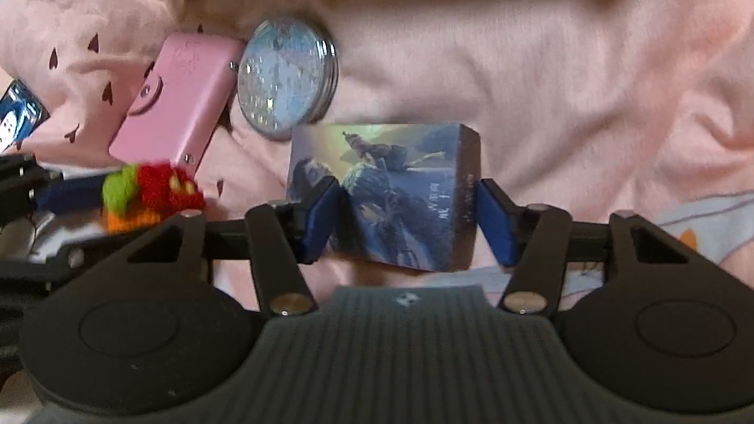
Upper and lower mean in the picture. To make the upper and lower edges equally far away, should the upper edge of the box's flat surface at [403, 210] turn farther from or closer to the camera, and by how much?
turn it farther from the camera by 6 deg
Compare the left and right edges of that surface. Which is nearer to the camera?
right
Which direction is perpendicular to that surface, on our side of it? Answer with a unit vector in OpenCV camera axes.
x=-0.38, y=0.11, z=-0.92
